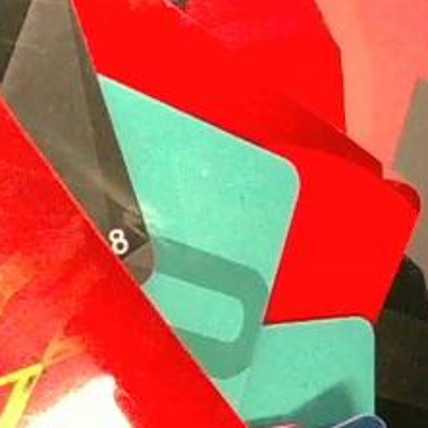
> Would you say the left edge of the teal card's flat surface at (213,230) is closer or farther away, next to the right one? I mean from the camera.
closer
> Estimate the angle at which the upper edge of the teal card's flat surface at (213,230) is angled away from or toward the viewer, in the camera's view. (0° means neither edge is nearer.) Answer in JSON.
{"direction": "away", "degrees": 2}
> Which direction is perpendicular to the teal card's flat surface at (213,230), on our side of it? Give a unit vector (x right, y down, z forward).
[0.57, -0.04, -0.82]
